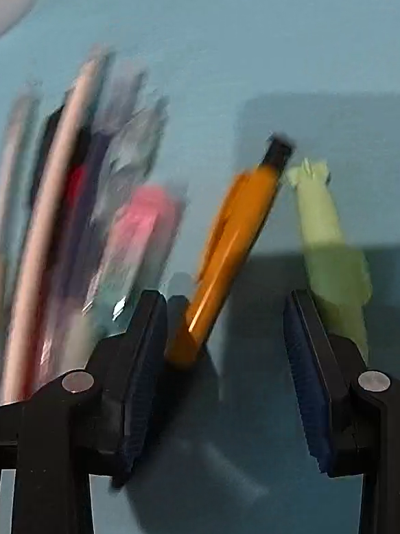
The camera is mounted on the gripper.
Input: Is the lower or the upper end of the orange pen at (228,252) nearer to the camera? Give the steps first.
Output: Ends: upper (277,136); lower (177,368)
Axis, lower to upper (right, down, forward): (0.40, -0.91, 0.07)
Result: Lower
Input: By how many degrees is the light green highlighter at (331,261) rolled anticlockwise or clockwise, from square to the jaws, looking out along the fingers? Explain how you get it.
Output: Ends: upper (301,161); lower (357,363)
Axis, lower to upper (right, down, forward): (-0.15, -0.94, 0.31)
Fingers: (0.06, -0.42, 0.91)
Result: 14° anticlockwise
